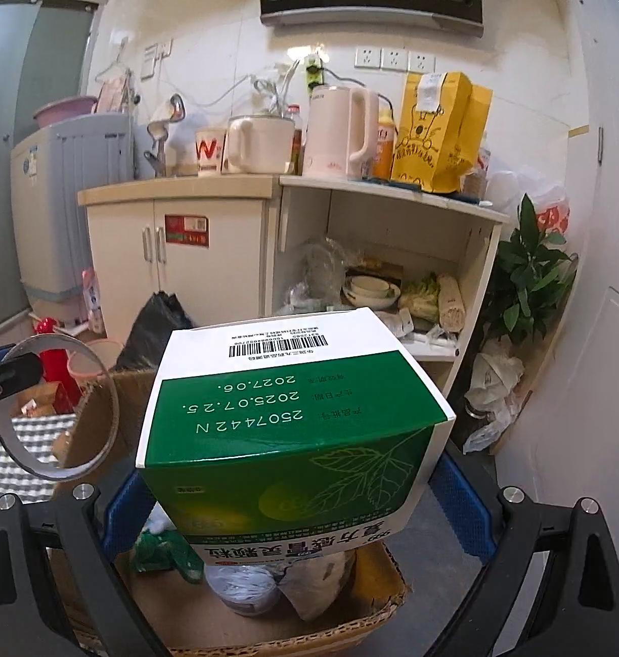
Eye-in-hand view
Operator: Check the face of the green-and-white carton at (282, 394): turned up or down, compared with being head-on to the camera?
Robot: up
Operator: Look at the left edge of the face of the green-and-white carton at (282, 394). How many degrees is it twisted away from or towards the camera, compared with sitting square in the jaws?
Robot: away by 1°
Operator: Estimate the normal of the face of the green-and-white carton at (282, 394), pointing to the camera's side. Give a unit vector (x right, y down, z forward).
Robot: x=0.00, y=-0.83, z=-0.55
